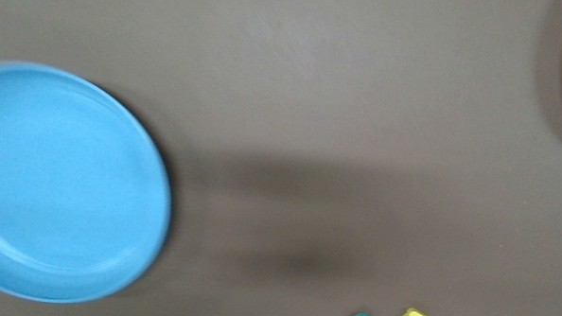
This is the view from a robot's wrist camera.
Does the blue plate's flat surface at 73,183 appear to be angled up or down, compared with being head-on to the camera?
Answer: Down
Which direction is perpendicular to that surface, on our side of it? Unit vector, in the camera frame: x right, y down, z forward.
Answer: [-0.06, 0.13, -0.99]
